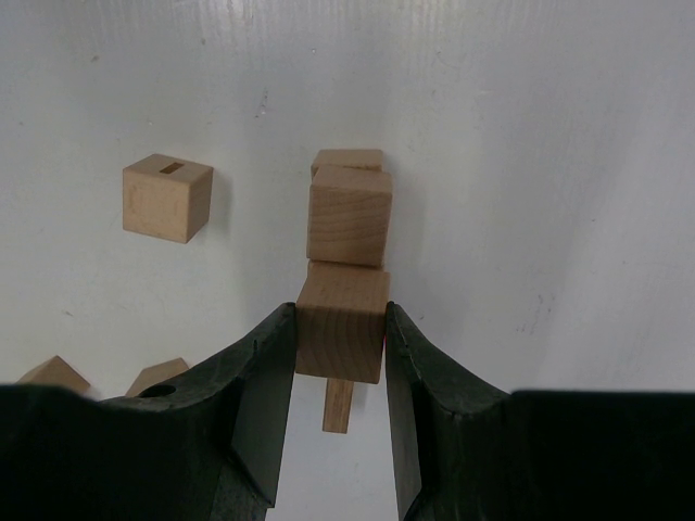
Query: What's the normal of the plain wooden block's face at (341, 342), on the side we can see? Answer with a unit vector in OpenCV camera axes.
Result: x=-0.07, y=0.40, z=-0.91
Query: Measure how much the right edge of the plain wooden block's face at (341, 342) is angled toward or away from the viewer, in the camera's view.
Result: 6° toward the viewer
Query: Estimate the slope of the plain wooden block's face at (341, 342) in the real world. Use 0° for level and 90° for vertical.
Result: 4°
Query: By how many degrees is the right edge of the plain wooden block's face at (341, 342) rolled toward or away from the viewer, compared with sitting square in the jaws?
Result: 2° toward the viewer
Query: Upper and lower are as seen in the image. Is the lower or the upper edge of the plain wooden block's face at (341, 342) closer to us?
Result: The upper edge
